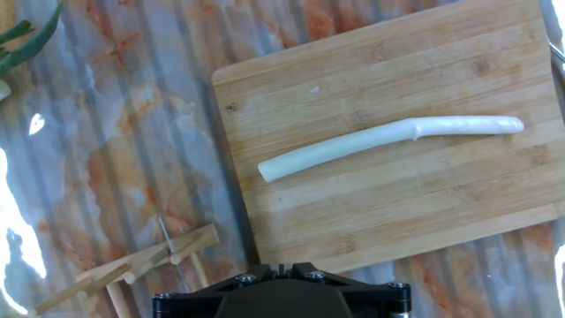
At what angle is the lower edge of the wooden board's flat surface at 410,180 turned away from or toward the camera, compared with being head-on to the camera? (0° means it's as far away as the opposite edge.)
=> away from the camera by 5°
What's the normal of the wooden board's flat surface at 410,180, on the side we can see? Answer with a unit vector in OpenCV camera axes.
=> x=-0.05, y=0.03, z=-1.00
